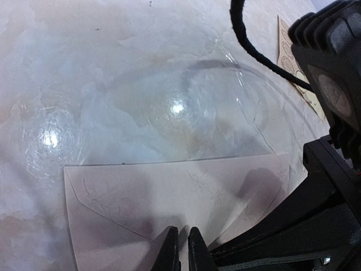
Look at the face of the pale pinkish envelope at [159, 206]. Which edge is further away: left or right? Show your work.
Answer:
Normal (right, down, forward): [0.47, -0.18, -0.86]
Result: right
